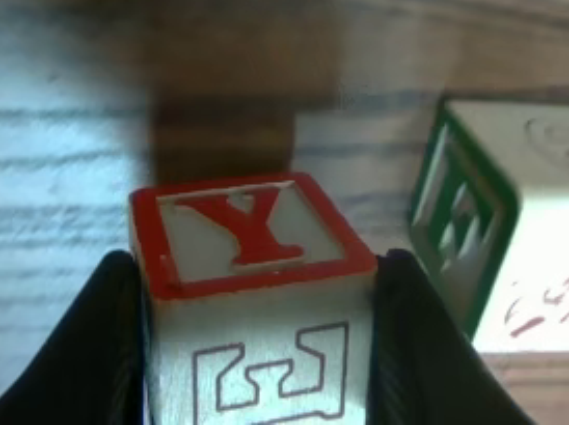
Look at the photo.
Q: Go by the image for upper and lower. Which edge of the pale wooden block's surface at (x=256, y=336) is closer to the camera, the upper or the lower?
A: upper
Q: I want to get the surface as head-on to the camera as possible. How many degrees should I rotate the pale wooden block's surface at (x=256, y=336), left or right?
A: turn it left by 12°
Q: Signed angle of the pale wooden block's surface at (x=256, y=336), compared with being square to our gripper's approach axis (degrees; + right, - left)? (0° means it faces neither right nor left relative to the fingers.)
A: 9
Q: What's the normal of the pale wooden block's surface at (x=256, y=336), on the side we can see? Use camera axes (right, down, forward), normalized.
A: x=0.21, y=0.44, z=-0.87
